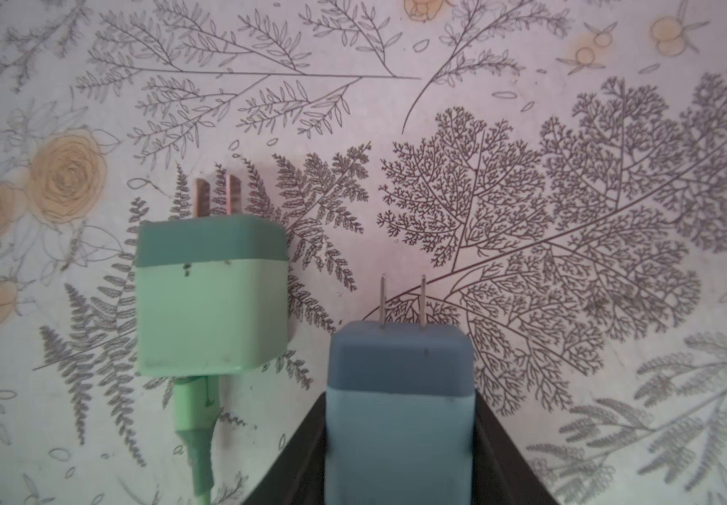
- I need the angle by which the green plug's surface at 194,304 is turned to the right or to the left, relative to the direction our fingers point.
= 6° to the left
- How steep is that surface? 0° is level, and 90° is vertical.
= 5°
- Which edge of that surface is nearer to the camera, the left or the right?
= the right edge
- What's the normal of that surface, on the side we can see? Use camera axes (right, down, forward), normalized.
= (-0.21, -0.02, -0.98)
